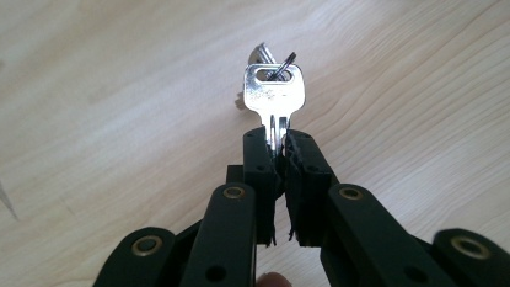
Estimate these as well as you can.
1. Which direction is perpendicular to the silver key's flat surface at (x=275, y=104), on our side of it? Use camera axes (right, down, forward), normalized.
x=0.03, y=-0.07, z=-1.00
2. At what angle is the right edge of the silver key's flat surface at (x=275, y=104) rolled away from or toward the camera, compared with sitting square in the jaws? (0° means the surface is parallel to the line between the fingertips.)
Away by 1 degree
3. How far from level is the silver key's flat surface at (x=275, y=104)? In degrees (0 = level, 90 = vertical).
7 degrees
